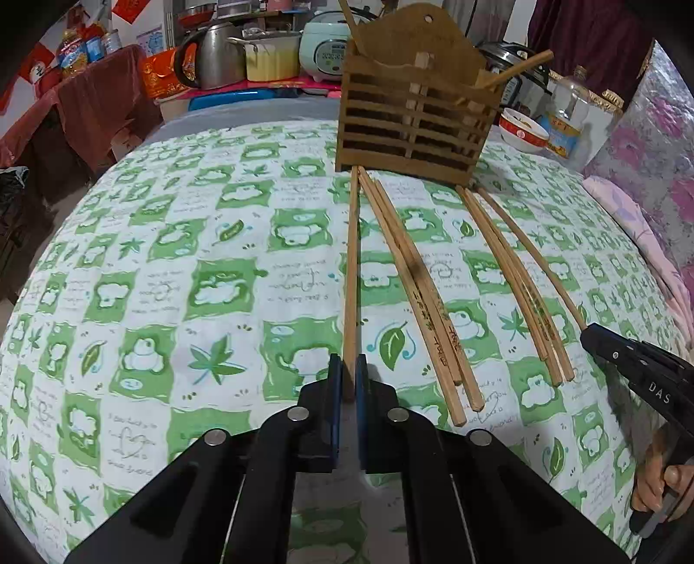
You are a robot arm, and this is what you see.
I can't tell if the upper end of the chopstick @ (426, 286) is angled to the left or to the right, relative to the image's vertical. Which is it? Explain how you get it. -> Ends: upper (362, 165); lower (476, 412)
Result: Left
